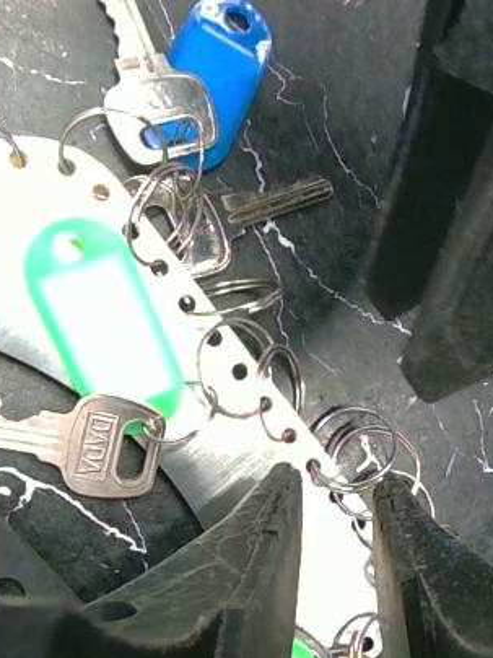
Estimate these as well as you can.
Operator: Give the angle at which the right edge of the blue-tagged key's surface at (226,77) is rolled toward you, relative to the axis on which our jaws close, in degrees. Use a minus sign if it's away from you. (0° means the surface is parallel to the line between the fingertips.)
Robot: -18
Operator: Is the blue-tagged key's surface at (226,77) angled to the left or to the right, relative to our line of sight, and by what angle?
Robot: to the right by 10°
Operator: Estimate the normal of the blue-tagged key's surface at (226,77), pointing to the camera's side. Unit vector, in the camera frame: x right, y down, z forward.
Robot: [0.18, 0.00, -0.98]
